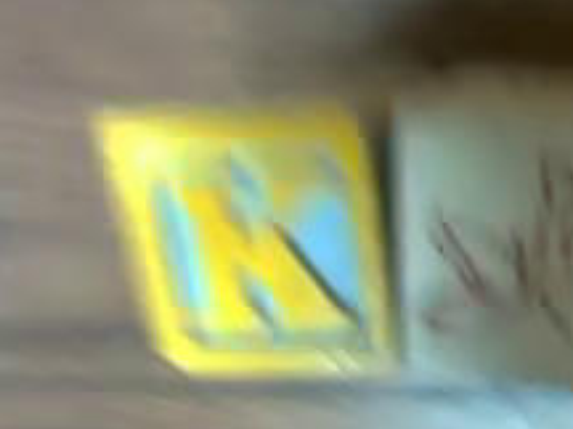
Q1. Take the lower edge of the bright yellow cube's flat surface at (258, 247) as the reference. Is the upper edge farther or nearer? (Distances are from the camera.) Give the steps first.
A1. Normal (right, down, forward): [-0.36, 0.29, -0.89]
Result: nearer

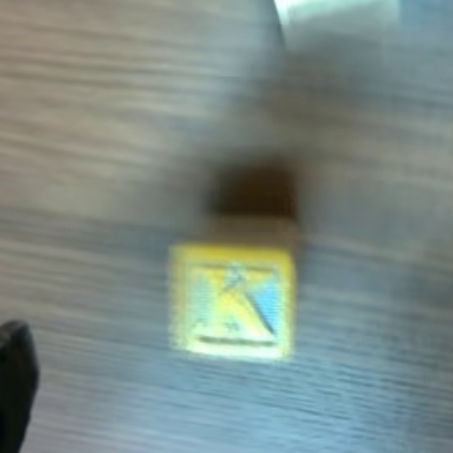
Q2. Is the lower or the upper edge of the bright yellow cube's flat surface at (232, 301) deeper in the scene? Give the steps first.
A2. Normal (right, down, forward): [-0.16, 0.28, -0.95]
Result: the lower edge

